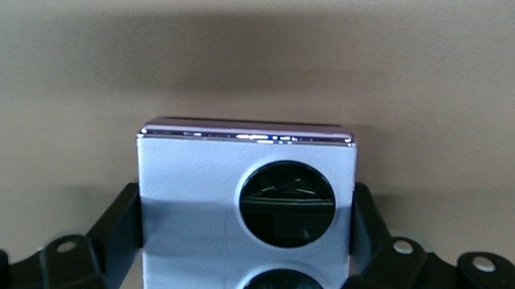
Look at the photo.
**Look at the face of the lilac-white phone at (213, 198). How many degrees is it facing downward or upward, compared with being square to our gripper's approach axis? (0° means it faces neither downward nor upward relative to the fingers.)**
1° down

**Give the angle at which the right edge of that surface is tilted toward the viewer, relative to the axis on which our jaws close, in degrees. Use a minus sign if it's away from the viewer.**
6

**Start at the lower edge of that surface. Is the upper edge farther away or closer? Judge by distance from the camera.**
closer

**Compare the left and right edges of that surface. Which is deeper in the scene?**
left

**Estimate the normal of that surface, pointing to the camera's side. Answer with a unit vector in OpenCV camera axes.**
[-0.14, 0.34, -0.93]

